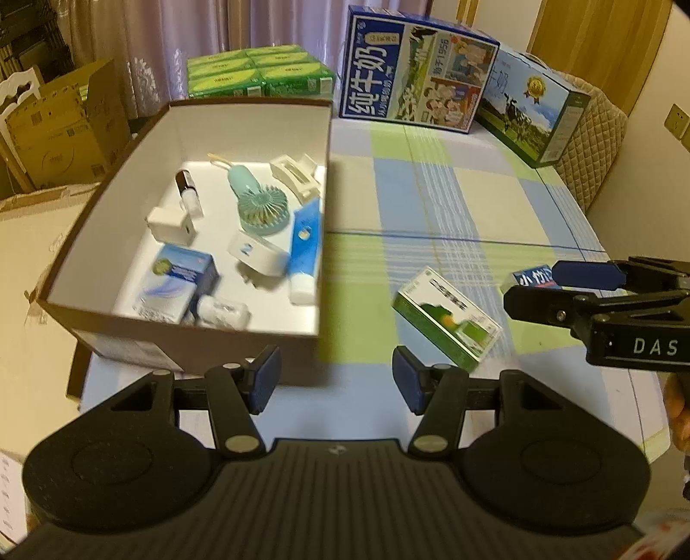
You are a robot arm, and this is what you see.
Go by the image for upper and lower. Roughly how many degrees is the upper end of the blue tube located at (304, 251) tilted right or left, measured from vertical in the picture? right by 5 deg
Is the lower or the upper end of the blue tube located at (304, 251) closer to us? lower
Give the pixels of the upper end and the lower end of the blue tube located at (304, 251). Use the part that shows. (309, 197) and (300, 305)
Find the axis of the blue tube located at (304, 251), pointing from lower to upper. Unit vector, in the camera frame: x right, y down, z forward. [-0.02, -0.79, 0.61]
